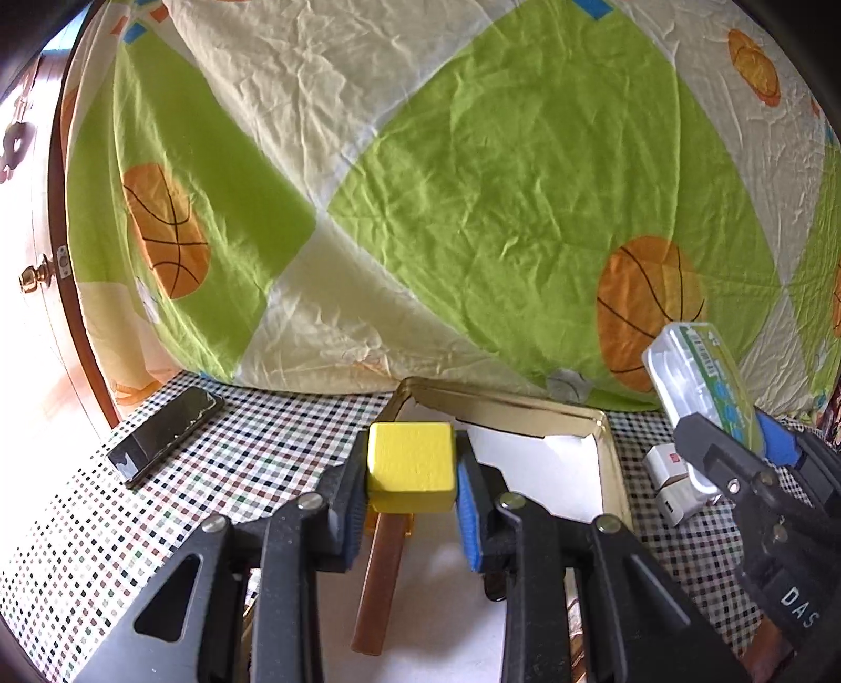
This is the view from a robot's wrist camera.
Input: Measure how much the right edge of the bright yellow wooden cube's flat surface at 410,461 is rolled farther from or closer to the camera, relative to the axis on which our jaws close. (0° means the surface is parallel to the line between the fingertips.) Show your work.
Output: Normal (right, down, forward): [-0.01, -0.66, -0.75]
Line between the fingertips: [1.00, 0.01, 0.04]
Result: closer to the camera by 3°
